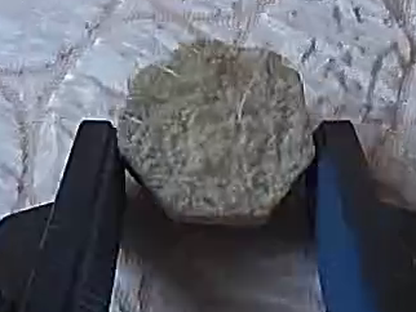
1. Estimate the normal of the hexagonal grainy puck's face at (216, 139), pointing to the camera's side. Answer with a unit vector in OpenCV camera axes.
(-0.05, -0.21, -0.98)
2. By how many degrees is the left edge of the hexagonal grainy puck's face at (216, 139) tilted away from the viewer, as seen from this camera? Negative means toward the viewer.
2
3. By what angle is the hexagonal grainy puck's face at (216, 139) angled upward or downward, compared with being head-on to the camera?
Up by 13 degrees
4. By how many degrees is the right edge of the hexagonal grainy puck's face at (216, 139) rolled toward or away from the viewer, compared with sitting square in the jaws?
Toward by 4 degrees
